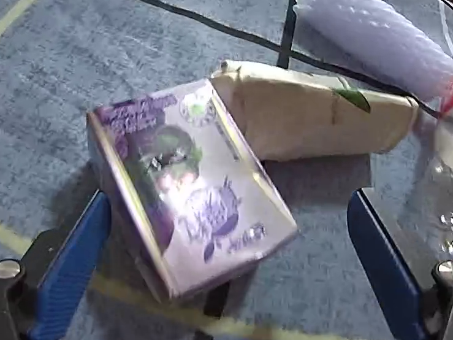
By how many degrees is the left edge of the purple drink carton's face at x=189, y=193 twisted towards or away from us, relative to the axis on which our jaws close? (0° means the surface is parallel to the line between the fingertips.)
Towards us by 14 degrees.

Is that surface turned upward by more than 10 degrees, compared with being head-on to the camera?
Yes.

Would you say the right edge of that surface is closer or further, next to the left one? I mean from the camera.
Further.

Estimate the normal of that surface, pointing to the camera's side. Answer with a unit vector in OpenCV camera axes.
[0.26, -0.42, -0.87]

